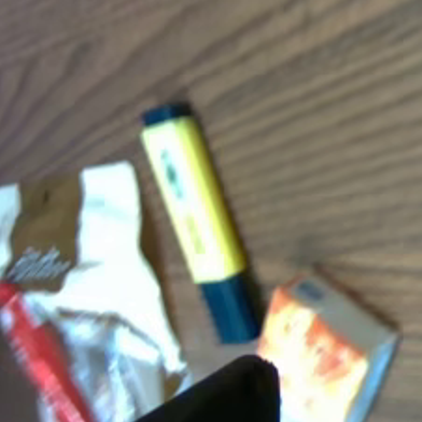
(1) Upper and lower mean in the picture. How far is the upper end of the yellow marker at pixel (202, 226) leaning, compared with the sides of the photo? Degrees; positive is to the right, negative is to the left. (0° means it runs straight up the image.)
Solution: -20
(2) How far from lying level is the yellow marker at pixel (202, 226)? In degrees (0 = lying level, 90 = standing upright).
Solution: 1°.
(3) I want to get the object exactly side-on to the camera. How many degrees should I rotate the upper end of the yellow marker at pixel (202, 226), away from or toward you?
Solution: Turn it 6° away from me.
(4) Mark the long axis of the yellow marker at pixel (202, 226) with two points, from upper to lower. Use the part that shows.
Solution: (159, 106) and (245, 342)
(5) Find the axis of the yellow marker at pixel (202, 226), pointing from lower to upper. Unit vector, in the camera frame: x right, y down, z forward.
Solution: (-0.32, -0.94, -0.08)
